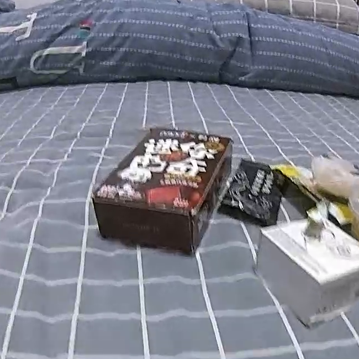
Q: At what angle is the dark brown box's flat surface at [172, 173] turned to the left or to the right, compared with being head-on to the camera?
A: Left by 2°
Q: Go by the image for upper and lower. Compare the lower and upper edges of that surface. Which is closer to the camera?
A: Lower
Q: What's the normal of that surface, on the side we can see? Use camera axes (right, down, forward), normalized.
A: x=0.00, y=-0.85, z=-0.52
